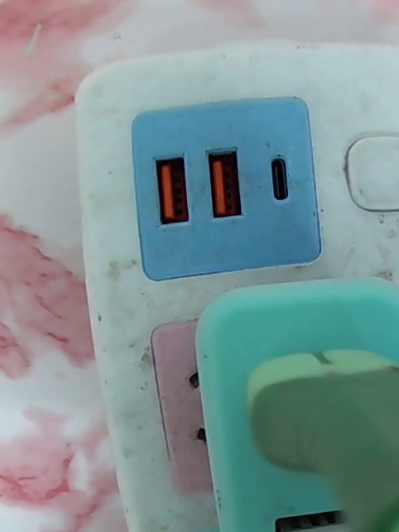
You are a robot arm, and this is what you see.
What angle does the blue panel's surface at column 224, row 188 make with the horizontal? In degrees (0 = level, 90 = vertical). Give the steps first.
Normal (right, down, forward): (-0.03, -0.04, -1.00)
Up: (-0.03, -0.04, -1.00)
Result: 0°
